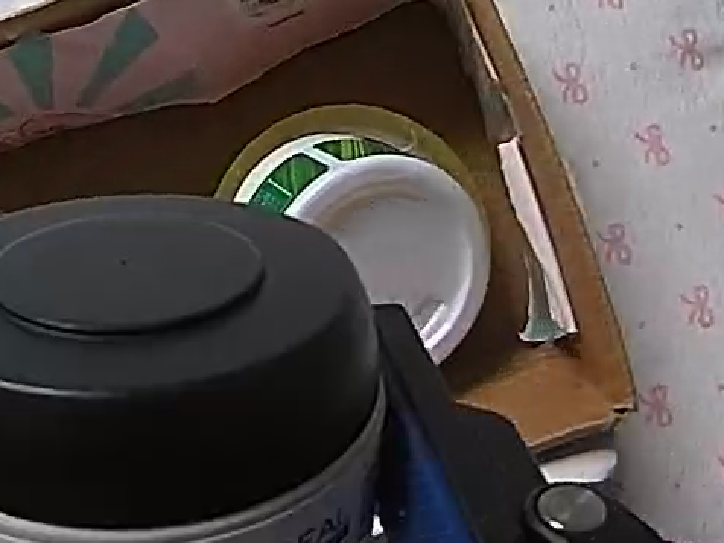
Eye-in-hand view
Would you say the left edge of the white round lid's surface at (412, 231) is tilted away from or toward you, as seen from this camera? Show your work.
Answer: Normal (right, down, forward): (0.21, 0.32, -0.93)
Result: toward me
